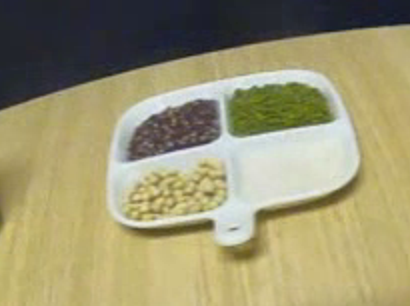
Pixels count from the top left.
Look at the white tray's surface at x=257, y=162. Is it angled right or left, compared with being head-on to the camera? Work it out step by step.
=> Normal (right, down, forward): (-0.30, -0.76, -0.58)
Result: left
